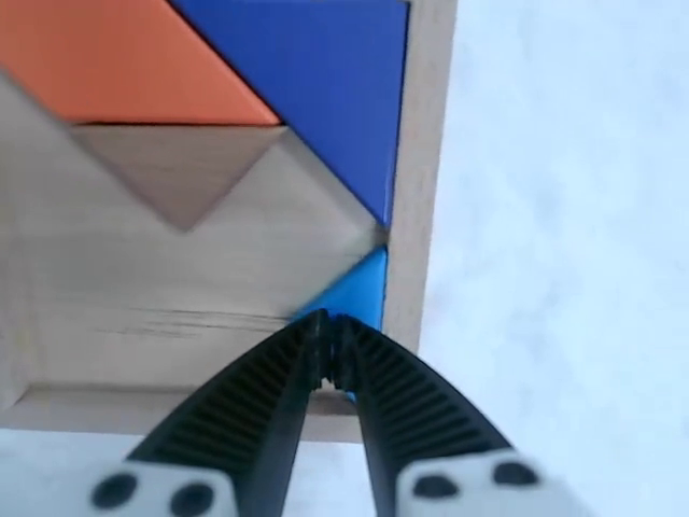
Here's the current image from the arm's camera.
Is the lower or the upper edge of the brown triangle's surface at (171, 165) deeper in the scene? lower
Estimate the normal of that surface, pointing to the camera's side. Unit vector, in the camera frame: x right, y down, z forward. x=-0.03, y=0.40, z=-0.92
